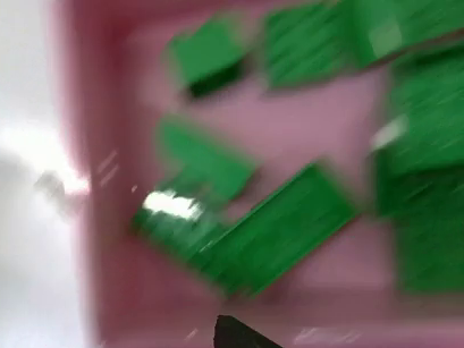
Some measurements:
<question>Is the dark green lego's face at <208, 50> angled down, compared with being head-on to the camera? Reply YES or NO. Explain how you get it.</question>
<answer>Normal (right, down, forward): [0.00, -0.09, -1.00]
Result: NO</answer>
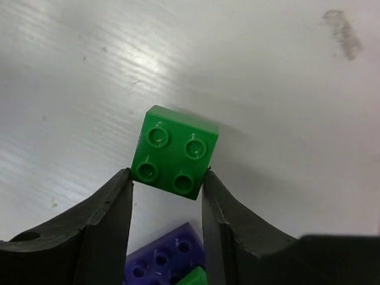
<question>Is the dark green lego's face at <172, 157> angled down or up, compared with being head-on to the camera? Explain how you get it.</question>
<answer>Normal (right, down, forward): [-0.06, 0.22, -0.97]
Result: down</answer>
